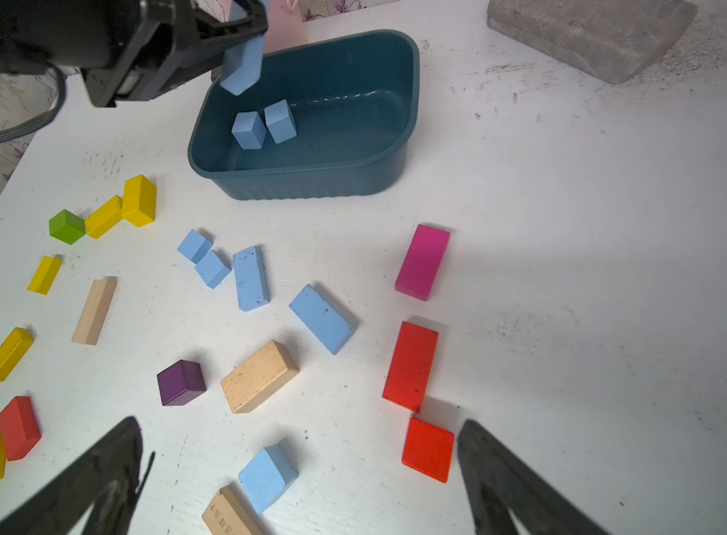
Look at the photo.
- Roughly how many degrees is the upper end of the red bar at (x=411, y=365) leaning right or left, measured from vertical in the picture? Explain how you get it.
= Ends: upper (x=421, y=326); lower (x=400, y=406)
Result: 15 degrees right
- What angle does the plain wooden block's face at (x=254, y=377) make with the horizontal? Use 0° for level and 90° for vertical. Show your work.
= Normal (right, down, forward): x=-0.12, y=-0.37, z=-0.92
Up: x=-0.12, y=-0.38, z=-0.92
Result: 1 degree
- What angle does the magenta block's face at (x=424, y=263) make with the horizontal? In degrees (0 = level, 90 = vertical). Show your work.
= Normal (right, down, forward): x=-0.09, y=-0.37, z=-0.93
Up: x=-0.12, y=-0.38, z=-0.92
Result: 2 degrees
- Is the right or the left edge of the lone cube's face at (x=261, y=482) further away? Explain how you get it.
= Normal (right, down, forward): x=-0.10, y=-0.23, z=-0.97
Result: left
